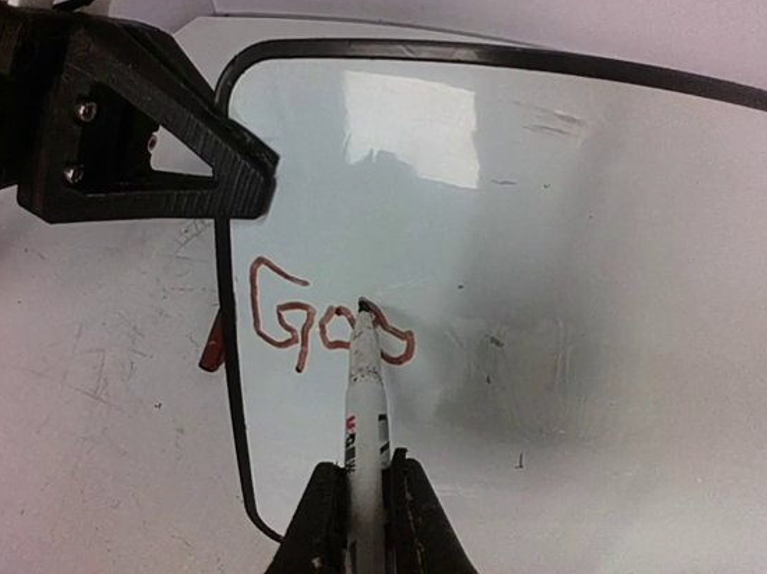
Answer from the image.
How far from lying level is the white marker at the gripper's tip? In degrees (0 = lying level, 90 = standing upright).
25 degrees.

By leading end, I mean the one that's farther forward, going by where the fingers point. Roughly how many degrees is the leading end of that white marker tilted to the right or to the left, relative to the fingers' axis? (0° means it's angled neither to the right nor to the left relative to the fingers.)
1 degree to the left.

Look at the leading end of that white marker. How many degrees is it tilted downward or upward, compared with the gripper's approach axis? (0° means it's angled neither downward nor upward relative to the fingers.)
2 degrees downward.

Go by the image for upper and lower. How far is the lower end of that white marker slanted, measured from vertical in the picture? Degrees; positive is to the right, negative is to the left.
1

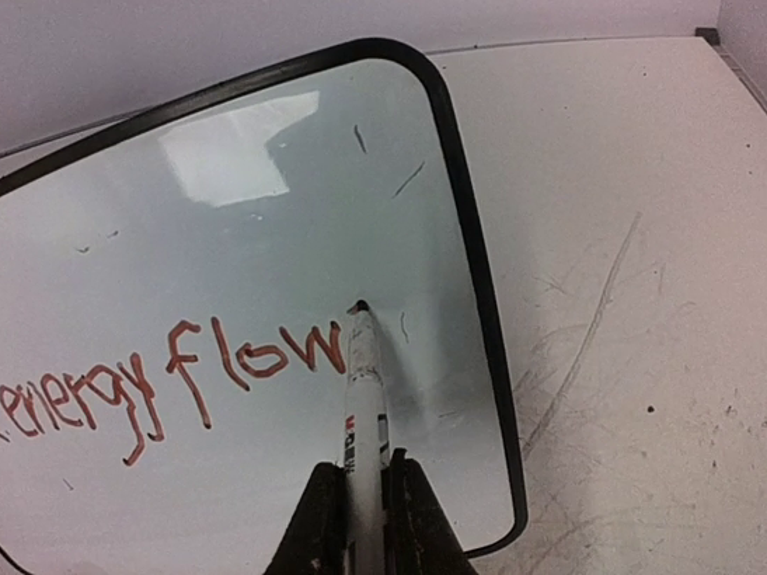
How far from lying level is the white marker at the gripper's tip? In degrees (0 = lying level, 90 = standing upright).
31 degrees.

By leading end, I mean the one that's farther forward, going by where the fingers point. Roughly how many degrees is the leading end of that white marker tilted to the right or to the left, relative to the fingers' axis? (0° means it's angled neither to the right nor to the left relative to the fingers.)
0 degrees.

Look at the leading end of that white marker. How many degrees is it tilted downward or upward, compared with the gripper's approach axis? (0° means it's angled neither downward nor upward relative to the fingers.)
8 degrees downward.

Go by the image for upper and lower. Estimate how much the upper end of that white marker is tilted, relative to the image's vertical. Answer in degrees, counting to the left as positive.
0

